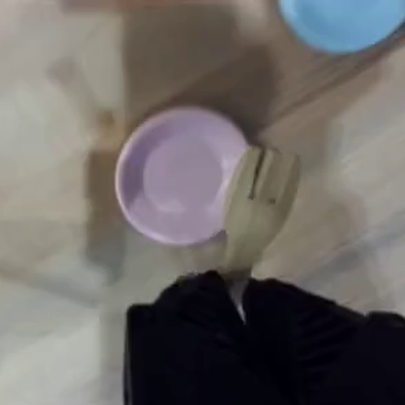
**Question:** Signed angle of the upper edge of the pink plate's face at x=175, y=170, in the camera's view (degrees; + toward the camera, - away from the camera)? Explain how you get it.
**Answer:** Normal (right, down, forward): (0.40, 0.25, -0.88)
Result: 12

